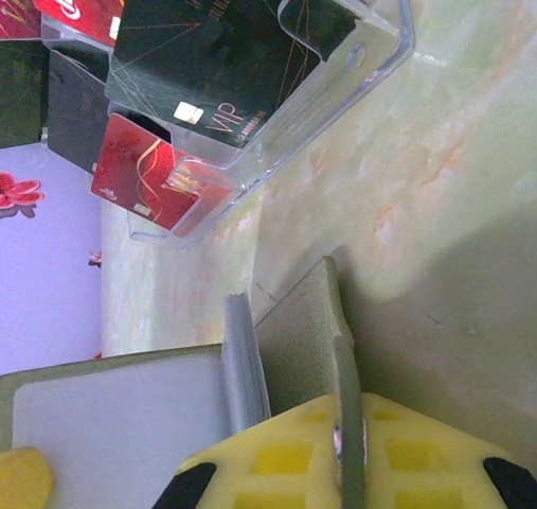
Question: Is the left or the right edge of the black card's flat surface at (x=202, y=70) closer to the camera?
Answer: the right edge

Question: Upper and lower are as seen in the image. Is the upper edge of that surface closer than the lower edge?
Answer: yes

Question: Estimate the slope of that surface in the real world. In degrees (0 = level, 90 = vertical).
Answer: 79 degrees

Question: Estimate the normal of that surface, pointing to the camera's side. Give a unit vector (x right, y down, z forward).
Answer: [-0.10, 0.94, -0.33]

